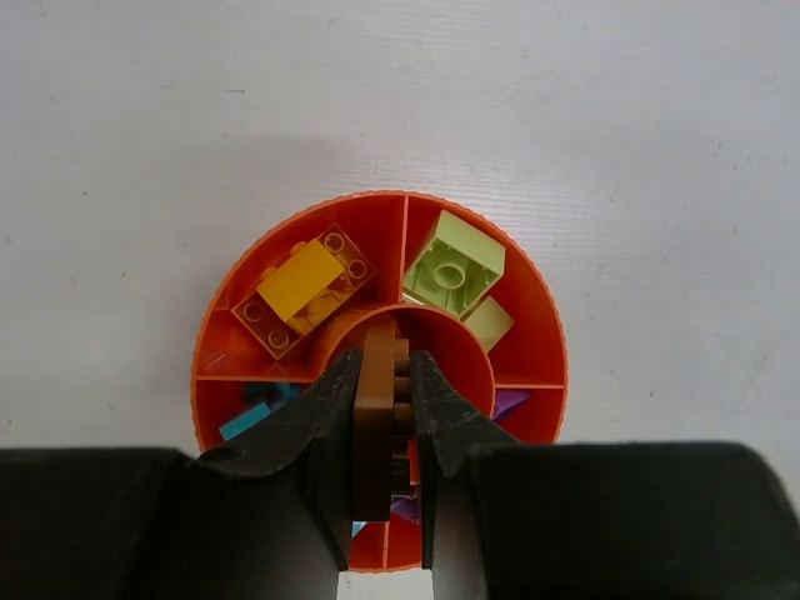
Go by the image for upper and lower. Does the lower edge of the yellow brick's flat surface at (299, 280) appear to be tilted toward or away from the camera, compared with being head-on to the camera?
toward

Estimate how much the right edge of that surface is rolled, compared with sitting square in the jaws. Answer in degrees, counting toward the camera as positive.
-3

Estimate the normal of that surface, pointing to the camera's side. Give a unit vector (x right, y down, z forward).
x=0.04, y=-0.19, z=-0.98

